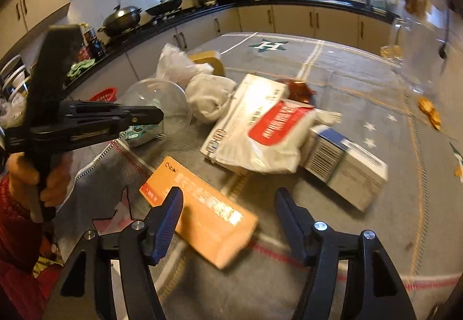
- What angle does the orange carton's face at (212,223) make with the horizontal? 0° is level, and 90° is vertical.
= 6 degrees
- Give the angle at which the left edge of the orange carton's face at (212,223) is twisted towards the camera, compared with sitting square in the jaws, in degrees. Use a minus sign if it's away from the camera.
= -13
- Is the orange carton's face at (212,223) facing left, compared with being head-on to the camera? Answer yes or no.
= yes
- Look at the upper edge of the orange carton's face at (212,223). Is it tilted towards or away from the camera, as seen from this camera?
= away from the camera
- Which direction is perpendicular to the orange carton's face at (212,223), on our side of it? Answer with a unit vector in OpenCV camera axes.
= [-0.20, -0.51, -0.84]
